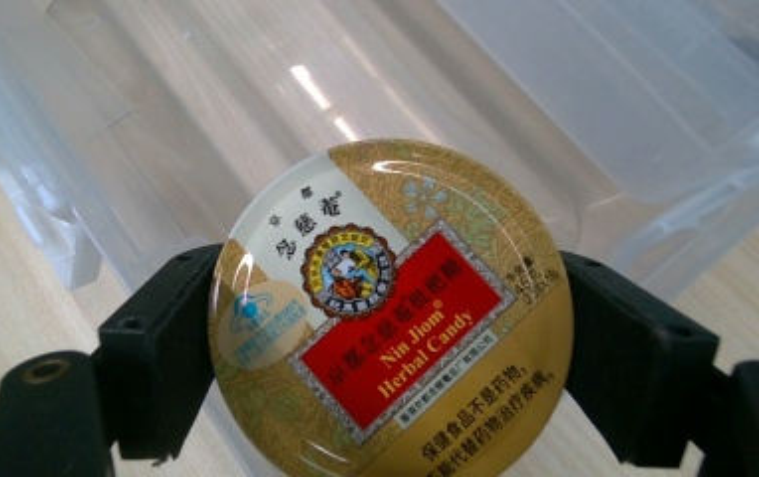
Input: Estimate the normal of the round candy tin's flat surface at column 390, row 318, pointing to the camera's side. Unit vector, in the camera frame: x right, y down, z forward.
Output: (0.07, -0.11, -0.99)
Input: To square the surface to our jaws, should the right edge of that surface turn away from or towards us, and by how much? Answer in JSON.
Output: {"turn": "away", "degrees": 2}
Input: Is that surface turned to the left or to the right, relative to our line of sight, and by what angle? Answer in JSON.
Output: {"direction": "right", "degrees": 5}
